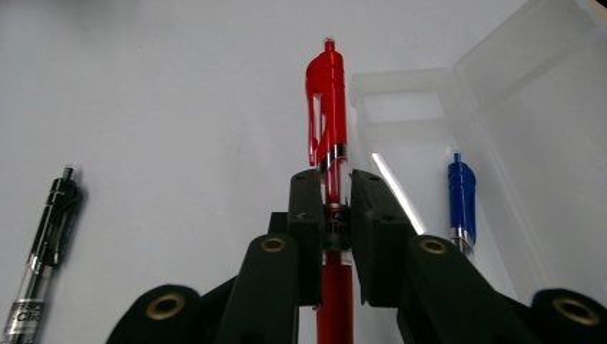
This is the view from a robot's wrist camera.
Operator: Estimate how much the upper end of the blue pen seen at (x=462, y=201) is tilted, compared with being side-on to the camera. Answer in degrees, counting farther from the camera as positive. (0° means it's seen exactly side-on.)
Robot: 23
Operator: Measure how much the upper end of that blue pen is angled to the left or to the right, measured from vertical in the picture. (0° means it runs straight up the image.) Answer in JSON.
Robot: {"direction": "left", "degrees": 5}
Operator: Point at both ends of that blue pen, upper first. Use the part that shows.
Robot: (x=458, y=151) and (x=466, y=253)
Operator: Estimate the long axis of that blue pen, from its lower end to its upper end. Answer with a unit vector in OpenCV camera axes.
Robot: x=0.15, y=-0.88, z=0.45
